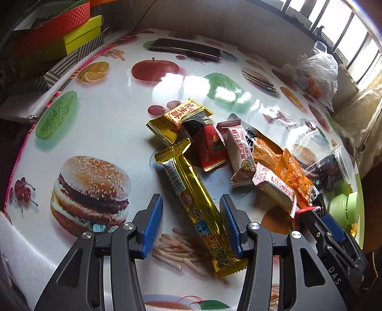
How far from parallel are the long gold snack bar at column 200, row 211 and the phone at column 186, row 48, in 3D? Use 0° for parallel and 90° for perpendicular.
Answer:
50 degrees
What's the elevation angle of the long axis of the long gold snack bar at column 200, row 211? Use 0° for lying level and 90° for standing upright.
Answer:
1 degree
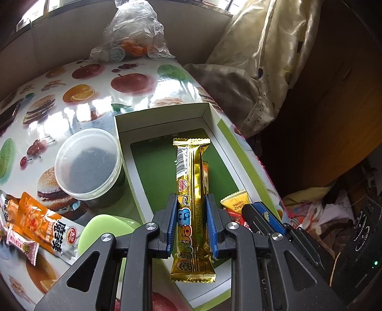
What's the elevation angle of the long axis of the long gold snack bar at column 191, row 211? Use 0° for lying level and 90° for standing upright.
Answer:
7 degrees
